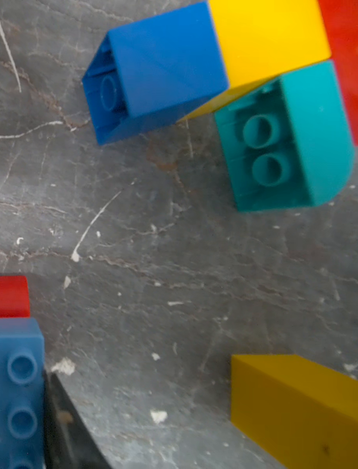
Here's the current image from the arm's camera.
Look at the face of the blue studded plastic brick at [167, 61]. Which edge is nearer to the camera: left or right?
left

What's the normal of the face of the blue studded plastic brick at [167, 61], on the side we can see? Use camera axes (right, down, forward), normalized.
[0.52, -0.01, -0.86]

